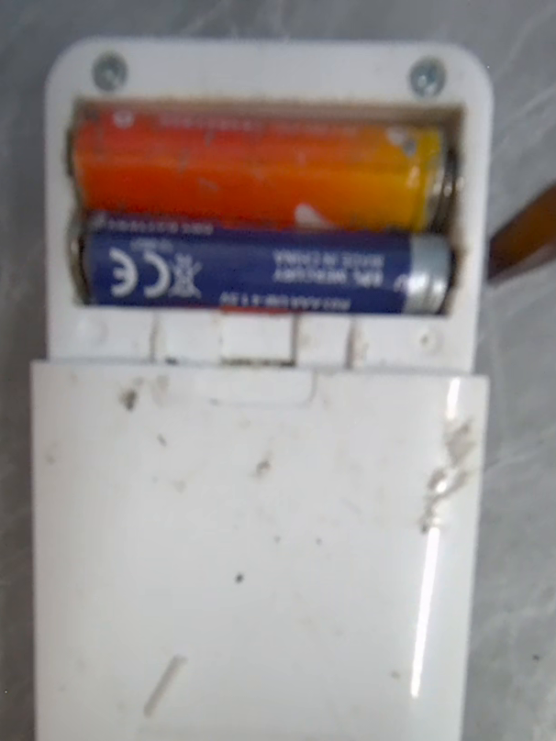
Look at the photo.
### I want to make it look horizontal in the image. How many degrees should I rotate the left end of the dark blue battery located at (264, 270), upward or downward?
turn it downward by 3°

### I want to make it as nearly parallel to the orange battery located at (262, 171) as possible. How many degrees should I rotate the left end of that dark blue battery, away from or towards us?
turn it away from us by 2°

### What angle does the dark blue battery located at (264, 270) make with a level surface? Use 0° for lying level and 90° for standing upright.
5°

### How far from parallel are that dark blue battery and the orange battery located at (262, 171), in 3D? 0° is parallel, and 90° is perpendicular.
3°

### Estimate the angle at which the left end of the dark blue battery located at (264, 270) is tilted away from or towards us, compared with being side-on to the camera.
0°

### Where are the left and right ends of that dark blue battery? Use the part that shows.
(79, 260) and (449, 281)

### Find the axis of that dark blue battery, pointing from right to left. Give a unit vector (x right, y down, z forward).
x=-1.00, y=-0.06, z=-0.03

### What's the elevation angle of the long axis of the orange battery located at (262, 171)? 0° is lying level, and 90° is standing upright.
4°

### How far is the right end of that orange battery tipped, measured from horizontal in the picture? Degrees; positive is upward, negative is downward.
-5

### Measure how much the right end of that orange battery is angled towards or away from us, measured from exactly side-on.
towards us by 3°

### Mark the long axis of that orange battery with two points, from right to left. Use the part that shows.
(452, 190) and (69, 153)

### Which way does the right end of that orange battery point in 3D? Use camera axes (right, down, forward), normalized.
x=0.99, y=0.10, z=0.00

